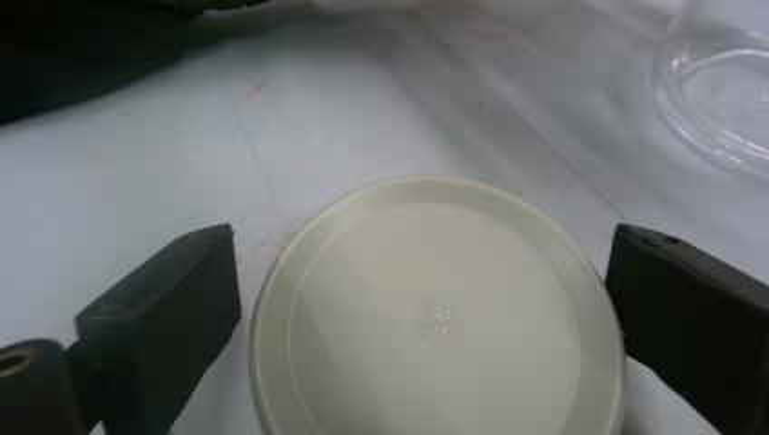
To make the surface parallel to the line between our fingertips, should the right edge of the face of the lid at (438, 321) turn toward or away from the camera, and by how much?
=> turn it away from the camera by 3°
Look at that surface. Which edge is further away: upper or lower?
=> upper
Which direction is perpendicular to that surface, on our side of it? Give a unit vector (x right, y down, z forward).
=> (-0.04, -0.50, -0.86)
